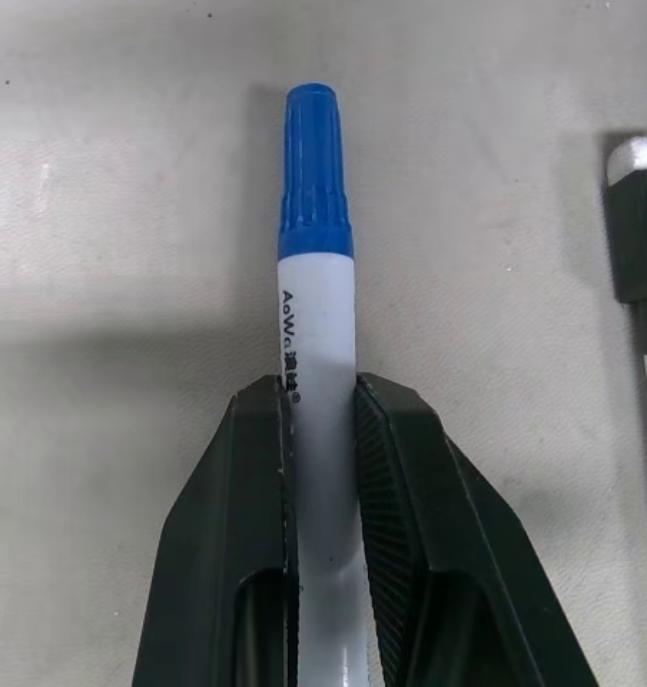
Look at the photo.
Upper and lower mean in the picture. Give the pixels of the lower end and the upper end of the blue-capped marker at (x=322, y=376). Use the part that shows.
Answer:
(x=335, y=686) and (x=309, y=83)
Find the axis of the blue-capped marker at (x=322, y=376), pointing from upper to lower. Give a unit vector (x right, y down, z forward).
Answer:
x=0.04, y=0.99, z=-0.16
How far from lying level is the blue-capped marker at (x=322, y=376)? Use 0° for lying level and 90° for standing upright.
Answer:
2°
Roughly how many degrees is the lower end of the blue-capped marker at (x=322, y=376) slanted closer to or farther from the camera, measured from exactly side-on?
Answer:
closer by 8°
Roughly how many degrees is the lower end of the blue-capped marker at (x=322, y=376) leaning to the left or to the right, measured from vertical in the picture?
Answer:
right by 3°
